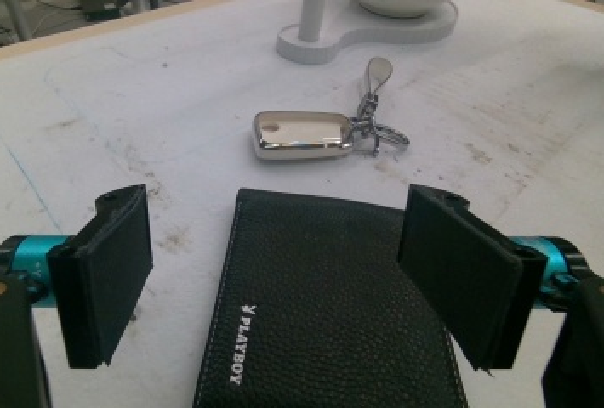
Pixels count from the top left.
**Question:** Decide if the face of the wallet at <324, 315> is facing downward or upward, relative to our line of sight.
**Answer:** upward

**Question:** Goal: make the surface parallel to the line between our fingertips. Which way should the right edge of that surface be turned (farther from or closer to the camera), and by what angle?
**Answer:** turn it 1 degree closer to the camera

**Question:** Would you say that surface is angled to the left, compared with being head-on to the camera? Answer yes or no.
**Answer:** no

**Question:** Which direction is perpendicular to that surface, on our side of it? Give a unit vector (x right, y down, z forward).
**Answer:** (0.14, -0.67, -0.73)

